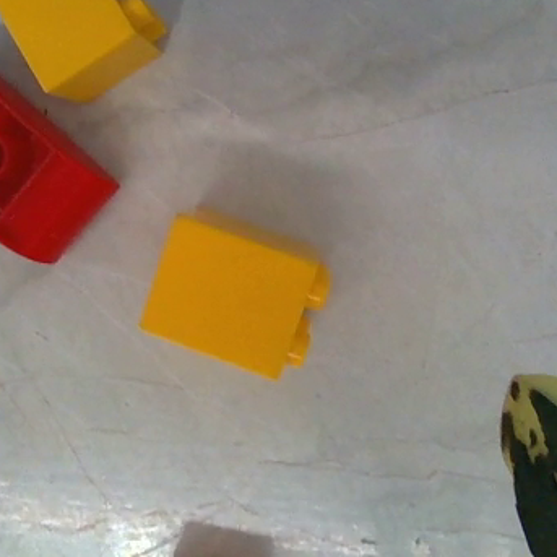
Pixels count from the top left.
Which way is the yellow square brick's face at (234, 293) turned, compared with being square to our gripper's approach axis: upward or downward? Up.
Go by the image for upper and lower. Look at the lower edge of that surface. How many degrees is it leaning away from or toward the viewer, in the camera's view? 11° away.
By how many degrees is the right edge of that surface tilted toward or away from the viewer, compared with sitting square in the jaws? 6° toward.
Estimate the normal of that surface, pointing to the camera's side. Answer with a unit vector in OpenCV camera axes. [-0.03, 0.17, -0.98]
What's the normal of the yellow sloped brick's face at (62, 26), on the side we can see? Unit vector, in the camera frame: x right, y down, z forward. [-0.03, 0.17, -0.99]
